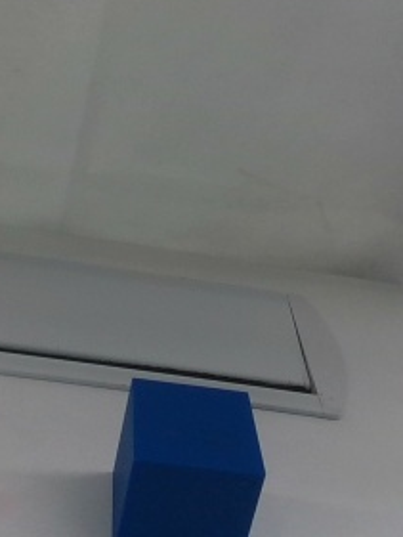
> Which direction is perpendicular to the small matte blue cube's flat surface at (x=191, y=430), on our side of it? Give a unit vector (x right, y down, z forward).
x=0.22, y=-0.88, z=-0.42
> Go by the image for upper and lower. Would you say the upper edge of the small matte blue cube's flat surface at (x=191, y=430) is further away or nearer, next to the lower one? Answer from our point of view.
Further away
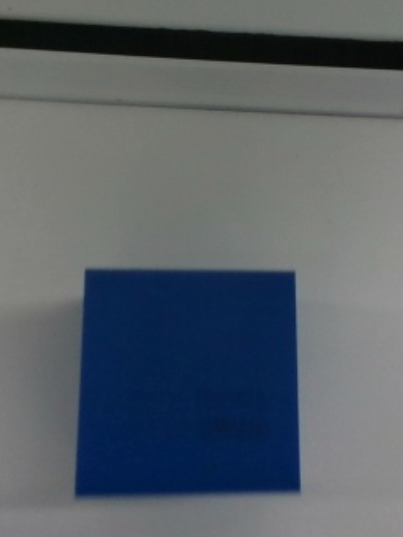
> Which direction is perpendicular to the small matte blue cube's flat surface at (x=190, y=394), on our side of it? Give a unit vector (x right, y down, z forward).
x=0.03, y=-0.18, z=-0.98
